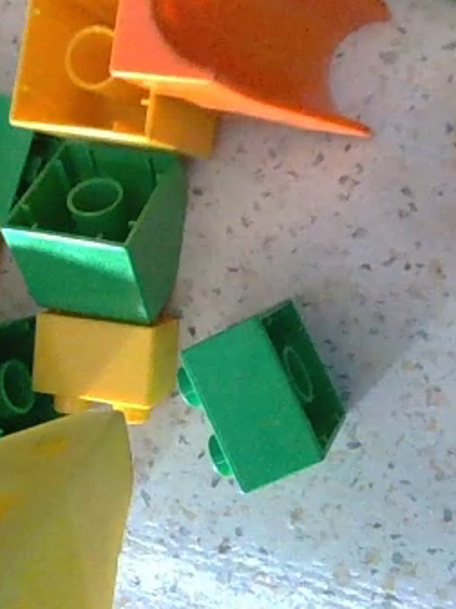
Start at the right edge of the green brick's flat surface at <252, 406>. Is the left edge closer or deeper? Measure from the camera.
Deeper.
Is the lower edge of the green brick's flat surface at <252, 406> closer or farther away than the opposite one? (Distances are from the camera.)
Farther away.
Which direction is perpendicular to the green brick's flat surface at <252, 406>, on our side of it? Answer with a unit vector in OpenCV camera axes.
x=-0.28, y=0.12, z=-0.95
